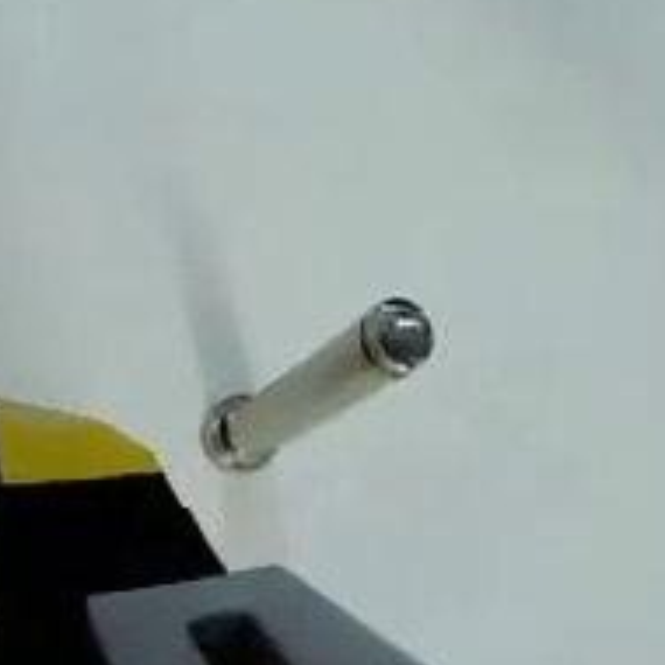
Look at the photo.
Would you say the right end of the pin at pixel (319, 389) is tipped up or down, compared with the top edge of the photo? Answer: up
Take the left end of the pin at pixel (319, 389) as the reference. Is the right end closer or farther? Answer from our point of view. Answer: closer
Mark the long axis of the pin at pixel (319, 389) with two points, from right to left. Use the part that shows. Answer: (426, 313) and (206, 456)
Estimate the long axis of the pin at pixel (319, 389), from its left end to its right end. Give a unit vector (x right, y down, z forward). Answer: [0.50, -0.37, -0.78]
